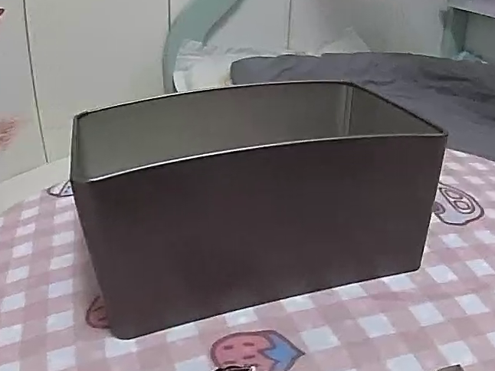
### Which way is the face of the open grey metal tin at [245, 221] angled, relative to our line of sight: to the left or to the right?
right

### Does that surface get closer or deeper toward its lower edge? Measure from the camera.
deeper

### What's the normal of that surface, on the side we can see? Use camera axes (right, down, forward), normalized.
[0.31, 0.40, -0.86]

